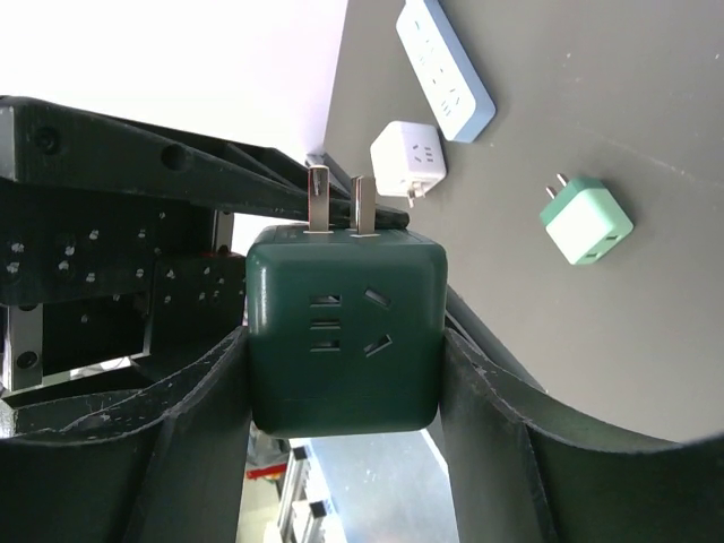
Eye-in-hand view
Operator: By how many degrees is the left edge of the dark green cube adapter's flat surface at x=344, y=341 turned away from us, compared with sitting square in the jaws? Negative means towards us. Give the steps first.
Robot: Normal (right, down, forward): (0.11, 0.15, -0.98)
Line between the fingertips: (1.00, 0.01, 0.01)
Result: -5
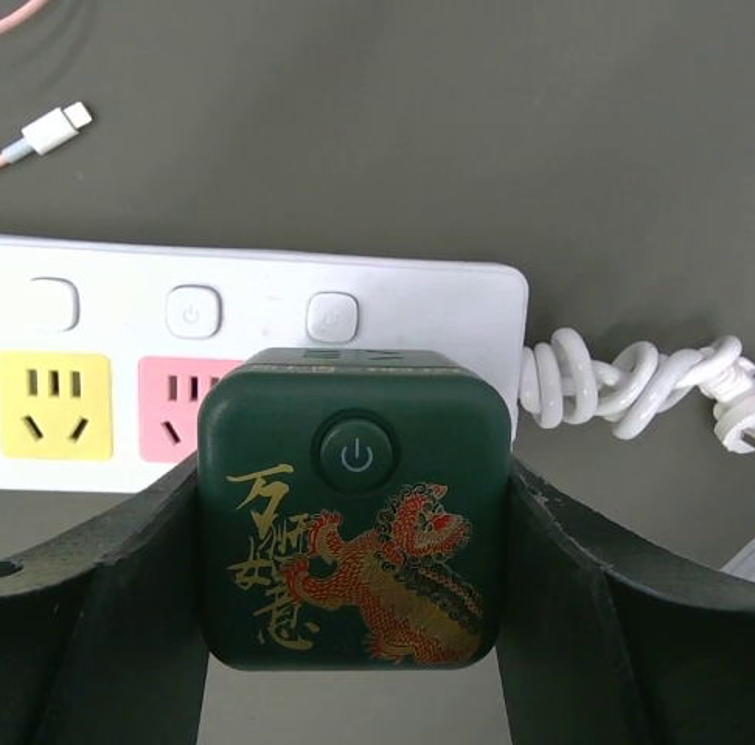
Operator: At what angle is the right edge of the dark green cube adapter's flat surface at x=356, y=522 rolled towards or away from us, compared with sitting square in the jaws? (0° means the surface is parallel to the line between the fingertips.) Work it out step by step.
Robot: Normal (right, down, forward): (0.06, 0.05, -1.00)
Line between the fingertips: (1.00, 0.01, 0.02)
Result: 2 degrees away
